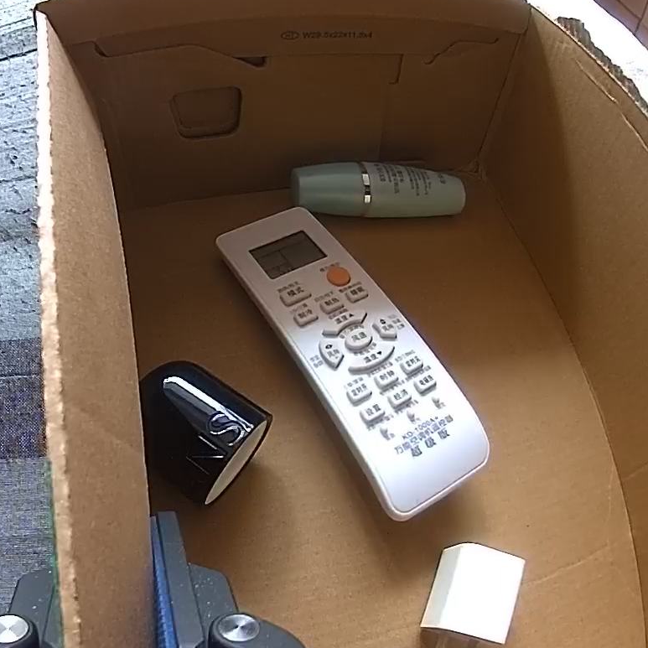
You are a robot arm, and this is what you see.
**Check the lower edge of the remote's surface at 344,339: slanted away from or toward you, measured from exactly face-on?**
toward me

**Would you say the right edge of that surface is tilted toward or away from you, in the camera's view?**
away from me

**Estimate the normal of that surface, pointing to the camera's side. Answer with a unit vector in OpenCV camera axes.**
x=0.11, y=-0.60, z=-0.79

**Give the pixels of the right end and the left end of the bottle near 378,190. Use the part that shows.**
464,197 and 291,188

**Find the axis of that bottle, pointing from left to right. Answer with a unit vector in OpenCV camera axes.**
x=0.97, y=-0.02, z=0.22

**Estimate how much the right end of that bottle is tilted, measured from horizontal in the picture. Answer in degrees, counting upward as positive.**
-3

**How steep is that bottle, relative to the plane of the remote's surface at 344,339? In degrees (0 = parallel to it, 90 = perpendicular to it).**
3°

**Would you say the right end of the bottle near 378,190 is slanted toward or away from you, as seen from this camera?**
away from me

